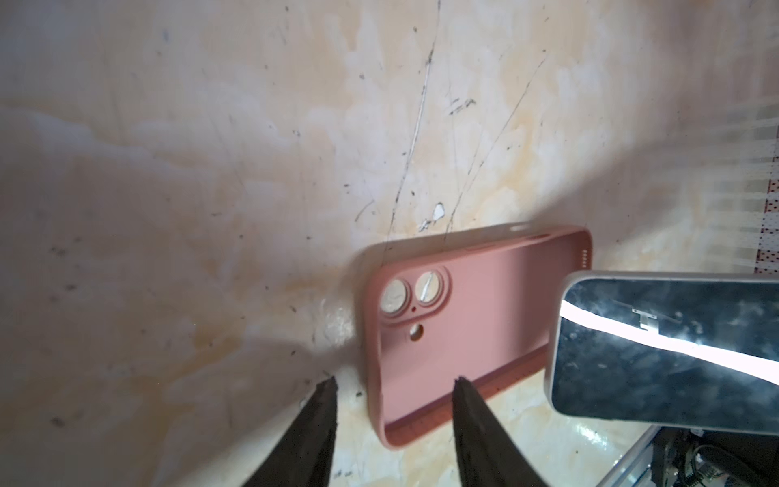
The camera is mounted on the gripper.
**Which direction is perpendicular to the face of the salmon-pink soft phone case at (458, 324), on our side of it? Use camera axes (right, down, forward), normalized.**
x=0.46, y=0.14, z=-0.88

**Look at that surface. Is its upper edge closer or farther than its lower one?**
Closer.

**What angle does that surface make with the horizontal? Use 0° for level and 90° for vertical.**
0°.

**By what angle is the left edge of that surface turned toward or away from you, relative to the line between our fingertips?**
28° toward.

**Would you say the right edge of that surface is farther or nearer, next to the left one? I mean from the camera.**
Farther.

